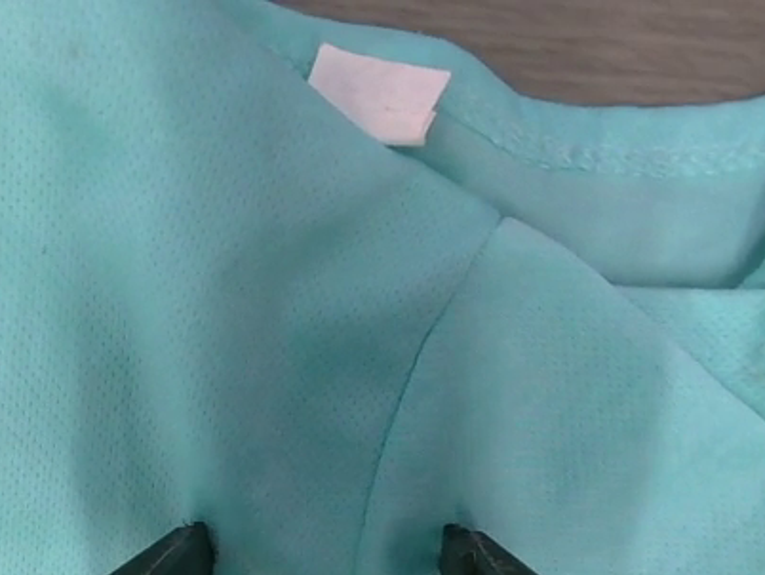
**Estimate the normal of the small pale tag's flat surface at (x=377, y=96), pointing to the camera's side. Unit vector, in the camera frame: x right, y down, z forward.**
x=0.09, y=-0.02, z=-1.00

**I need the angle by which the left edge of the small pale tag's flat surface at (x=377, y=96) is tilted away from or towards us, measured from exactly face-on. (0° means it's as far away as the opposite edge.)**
5° towards

